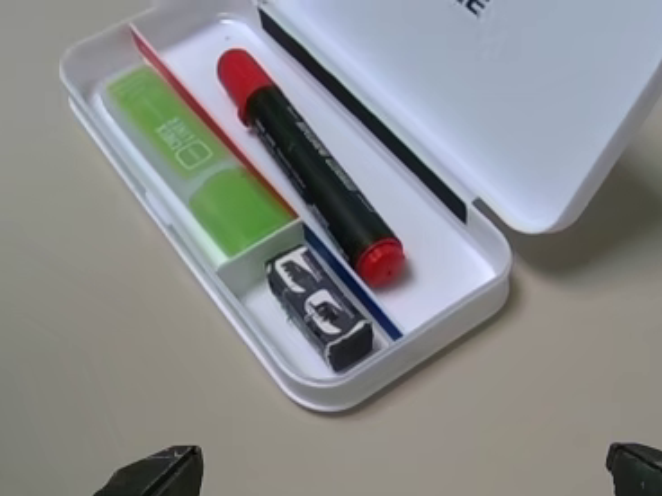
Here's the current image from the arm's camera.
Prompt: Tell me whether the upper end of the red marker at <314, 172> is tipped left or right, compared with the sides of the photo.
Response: Left

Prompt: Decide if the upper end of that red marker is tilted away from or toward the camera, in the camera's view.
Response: Away from the camera

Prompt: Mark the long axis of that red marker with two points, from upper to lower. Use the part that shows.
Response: <225, 54> and <395, 279>

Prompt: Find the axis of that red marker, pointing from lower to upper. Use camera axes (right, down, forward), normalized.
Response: (-0.48, -0.65, 0.59)

